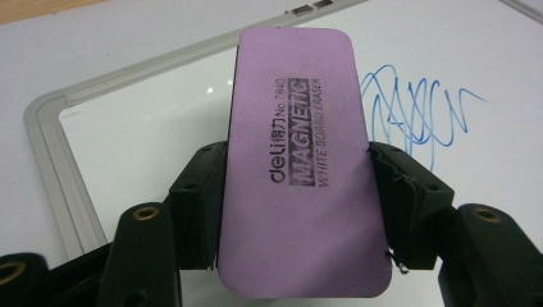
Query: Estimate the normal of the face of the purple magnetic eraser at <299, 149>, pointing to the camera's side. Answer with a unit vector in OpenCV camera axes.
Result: x=0.03, y=-0.43, z=-0.90
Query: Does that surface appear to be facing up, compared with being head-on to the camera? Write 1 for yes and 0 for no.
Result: 1
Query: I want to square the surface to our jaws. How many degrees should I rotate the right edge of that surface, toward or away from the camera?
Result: Turn it 2 degrees toward the camera
